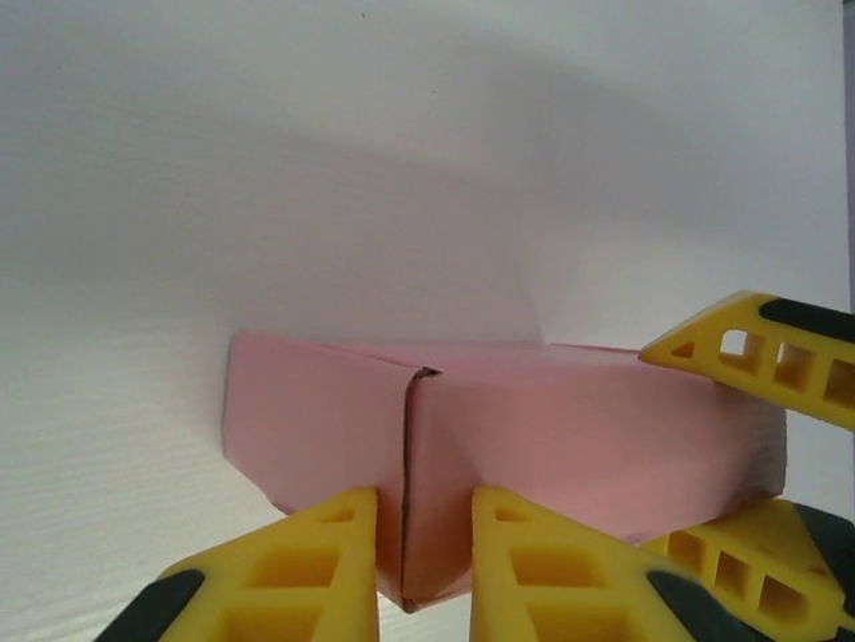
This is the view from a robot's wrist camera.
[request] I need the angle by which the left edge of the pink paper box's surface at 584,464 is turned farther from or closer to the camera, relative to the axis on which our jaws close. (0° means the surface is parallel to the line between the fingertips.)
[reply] Closer to the camera by 38 deg
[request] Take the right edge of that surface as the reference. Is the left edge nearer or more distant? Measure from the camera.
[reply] Nearer
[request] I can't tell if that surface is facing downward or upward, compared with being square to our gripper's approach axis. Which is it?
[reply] Upward
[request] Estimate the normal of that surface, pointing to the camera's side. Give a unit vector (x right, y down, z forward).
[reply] x=0.61, y=0.06, z=-0.79
